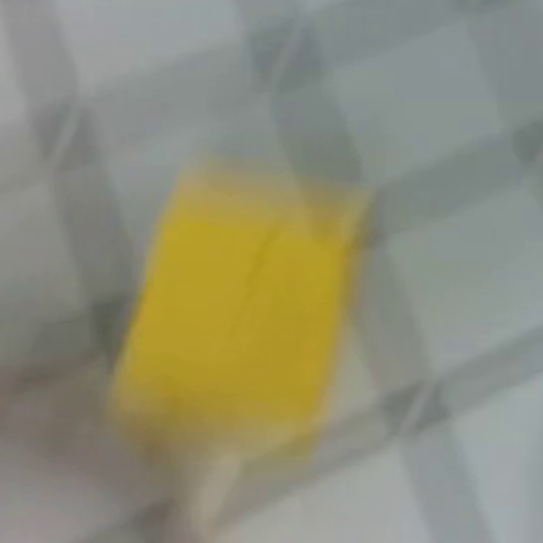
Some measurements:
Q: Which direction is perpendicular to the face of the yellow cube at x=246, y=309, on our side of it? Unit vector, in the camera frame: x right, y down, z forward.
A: [-0.10, -0.24, -0.97]
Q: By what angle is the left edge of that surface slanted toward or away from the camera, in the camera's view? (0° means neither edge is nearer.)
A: 7° away
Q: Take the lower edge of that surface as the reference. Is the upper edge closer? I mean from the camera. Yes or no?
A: No
